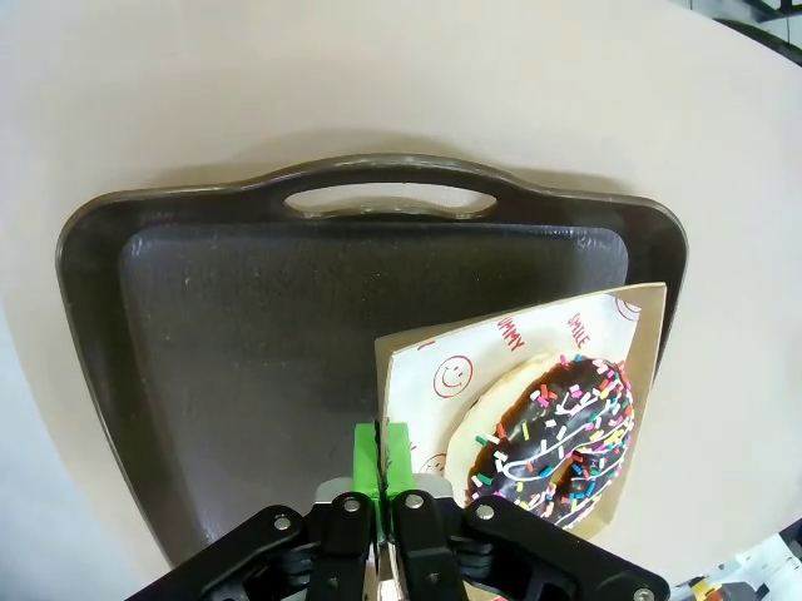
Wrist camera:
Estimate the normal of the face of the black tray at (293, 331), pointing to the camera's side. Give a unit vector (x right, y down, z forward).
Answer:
(0.13, 0.39, -0.91)
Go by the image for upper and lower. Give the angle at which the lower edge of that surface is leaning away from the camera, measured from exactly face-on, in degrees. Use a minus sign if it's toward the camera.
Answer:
27
